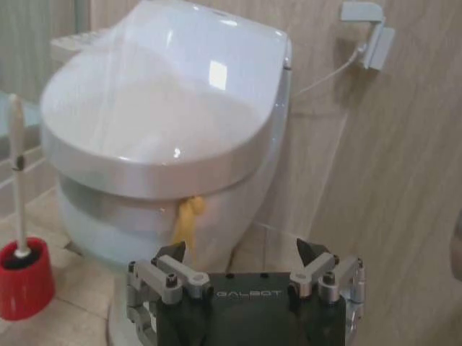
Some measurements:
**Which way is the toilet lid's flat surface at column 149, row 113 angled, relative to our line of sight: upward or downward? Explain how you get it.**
Normal (right, down, forward): [0.16, -0.77, -0.62]
Result: Up.

